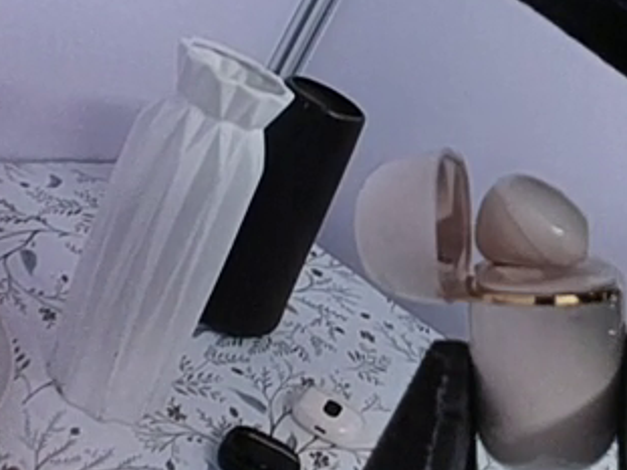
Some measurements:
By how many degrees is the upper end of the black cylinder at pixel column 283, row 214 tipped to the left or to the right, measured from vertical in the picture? 19° to the right
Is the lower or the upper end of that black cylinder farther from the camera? the lower end
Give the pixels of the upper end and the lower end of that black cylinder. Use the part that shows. column 329, row 88 and column 241, row 341
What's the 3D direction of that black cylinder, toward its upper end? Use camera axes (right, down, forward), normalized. [0.33, -0.87, -0.37]
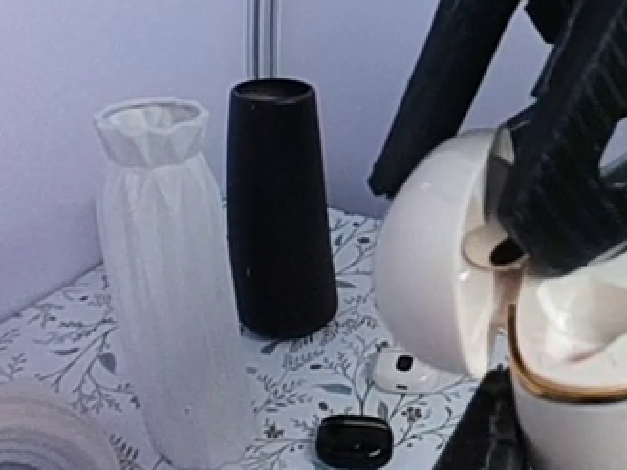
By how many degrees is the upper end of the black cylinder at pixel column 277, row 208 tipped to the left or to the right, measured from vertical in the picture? 4° to the left
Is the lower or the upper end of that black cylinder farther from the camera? the lower end
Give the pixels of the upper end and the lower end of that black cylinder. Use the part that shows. column 271, row 79 and column 291, row 337
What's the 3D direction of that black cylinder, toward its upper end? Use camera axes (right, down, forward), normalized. [-0.05, -0.92, -0.40]
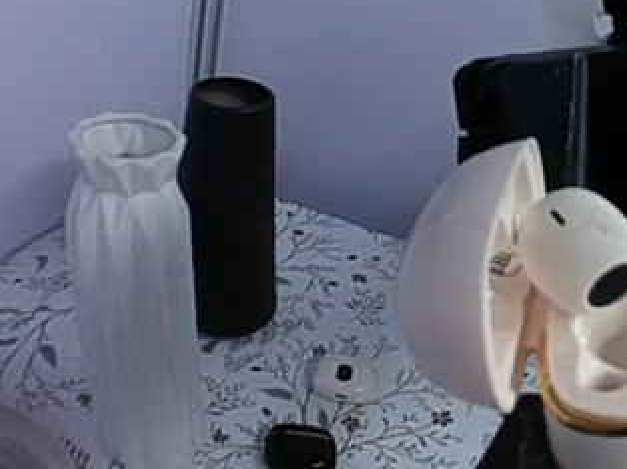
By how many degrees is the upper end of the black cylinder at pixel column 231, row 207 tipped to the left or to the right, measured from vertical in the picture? 1° to the left
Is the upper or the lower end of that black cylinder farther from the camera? the lower end
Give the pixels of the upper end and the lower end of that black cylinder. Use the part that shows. column 234, row 78 and column 238, row 336
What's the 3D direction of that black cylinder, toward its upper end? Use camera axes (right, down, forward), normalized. [0.04, -0.88, -0.47]
